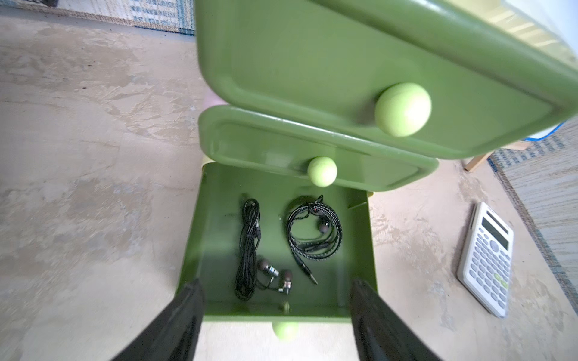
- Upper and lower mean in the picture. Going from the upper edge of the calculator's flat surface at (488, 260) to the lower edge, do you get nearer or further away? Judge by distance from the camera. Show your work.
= Normal (right, down, forward): (0.34, -0.38, -0.86)
Result: Nearer.
